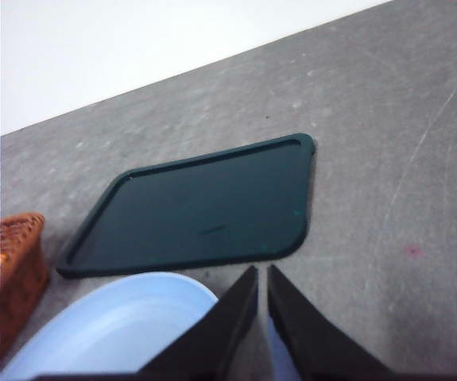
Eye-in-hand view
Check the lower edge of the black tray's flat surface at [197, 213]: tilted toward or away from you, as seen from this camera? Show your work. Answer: Normal (right, down, forward): [-0.41, -0.73, -0.56]
Result: toward me
